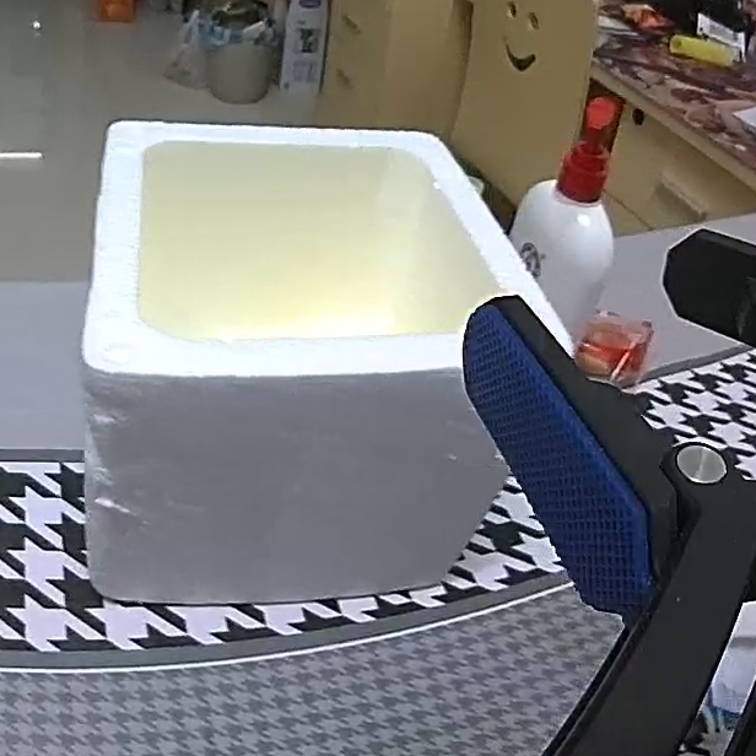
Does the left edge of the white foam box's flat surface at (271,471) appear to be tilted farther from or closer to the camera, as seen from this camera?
Closer to the camera
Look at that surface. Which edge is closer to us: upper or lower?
The upper edge
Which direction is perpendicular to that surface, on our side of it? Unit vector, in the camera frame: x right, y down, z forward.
x=0.24, y=0.70, z=-0.67
